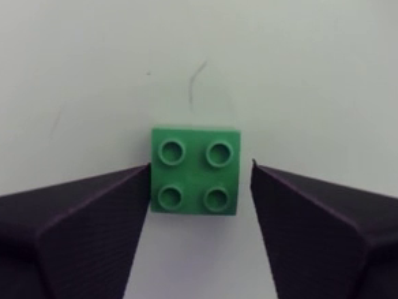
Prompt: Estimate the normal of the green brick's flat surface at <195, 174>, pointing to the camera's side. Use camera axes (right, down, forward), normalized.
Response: x=-0.04, y=0.22, z=-0.97

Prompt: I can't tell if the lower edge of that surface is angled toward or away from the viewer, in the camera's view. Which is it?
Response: away

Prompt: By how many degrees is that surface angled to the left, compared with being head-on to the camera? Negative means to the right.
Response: 3

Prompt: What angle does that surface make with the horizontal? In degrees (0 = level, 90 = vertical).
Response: 4 degrees

